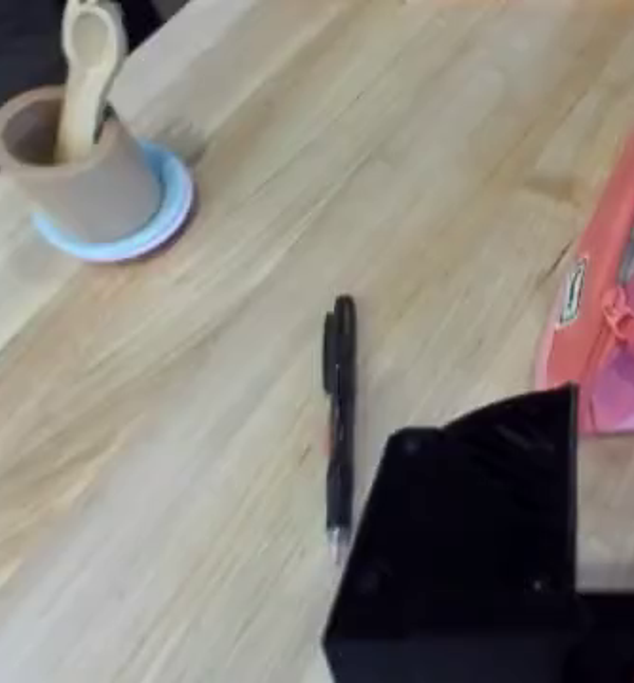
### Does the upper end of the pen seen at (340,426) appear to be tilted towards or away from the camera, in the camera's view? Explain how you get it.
Ends: upper (341,296); lower (339,562)
Axis, lower to upper (right, down, forward): (0.02, -0.91, 0.42)
Result: Away.

